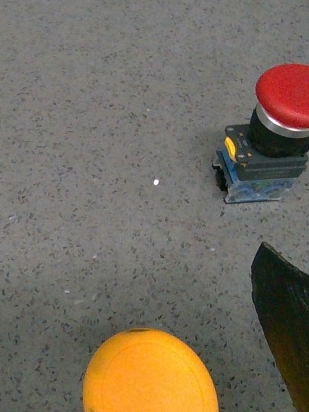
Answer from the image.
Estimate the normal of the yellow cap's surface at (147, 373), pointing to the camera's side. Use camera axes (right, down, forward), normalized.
(0.16, -0.50, -0.85)
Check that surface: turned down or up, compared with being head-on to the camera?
Up
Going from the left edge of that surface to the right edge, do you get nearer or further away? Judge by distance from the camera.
Further away
